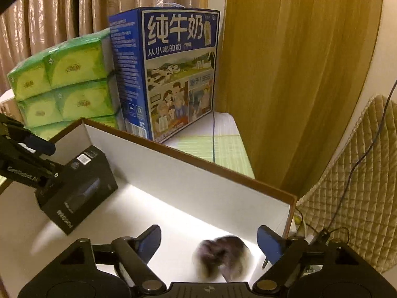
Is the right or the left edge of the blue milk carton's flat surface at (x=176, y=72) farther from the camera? right
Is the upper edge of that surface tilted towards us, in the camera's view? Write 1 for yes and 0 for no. 1
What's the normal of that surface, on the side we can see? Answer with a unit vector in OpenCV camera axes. x=0.79, y=0.39, z=-0.48
